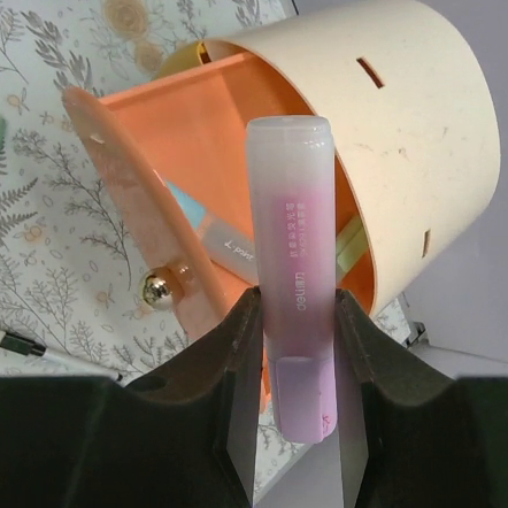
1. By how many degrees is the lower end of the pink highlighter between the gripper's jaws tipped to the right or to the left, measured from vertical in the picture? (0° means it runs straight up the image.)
3° right
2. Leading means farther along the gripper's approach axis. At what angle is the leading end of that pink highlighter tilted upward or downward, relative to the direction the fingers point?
65° up
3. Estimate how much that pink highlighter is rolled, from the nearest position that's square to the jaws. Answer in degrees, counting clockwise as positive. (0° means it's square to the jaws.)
-2
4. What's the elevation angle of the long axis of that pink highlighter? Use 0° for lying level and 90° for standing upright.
16°
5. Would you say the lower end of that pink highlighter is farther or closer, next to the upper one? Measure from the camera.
Farther
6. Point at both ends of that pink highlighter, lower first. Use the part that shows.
(305,443) and (288,116)
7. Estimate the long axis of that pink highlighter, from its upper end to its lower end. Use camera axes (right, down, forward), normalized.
x=0.08, y=0.90, z=0.43
